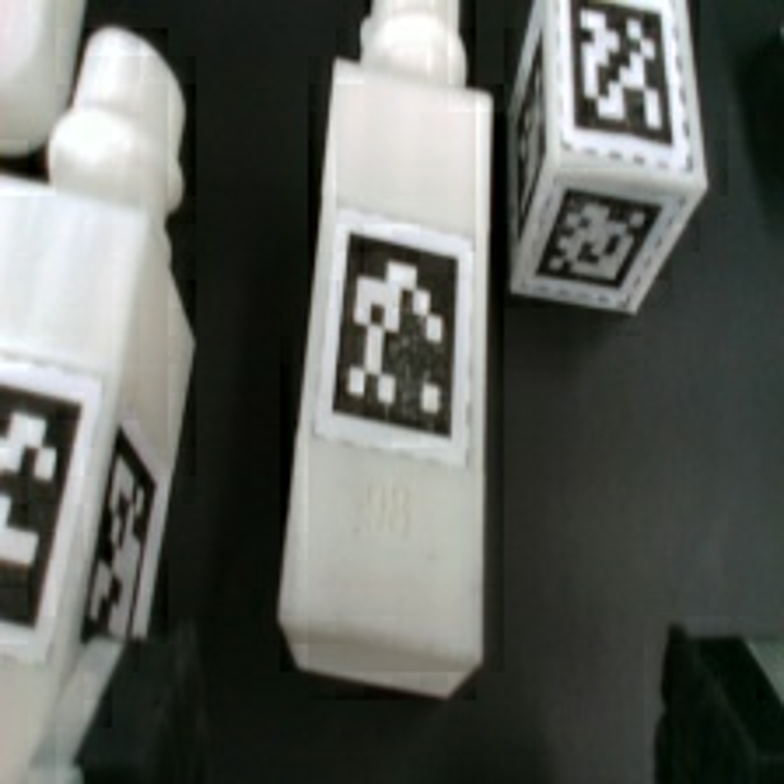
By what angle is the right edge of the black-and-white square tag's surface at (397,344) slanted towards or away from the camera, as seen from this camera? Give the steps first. Normal (right, down, forward): (0.07, -0.42, -0.90)
Result: away from the camera by 5 degrees
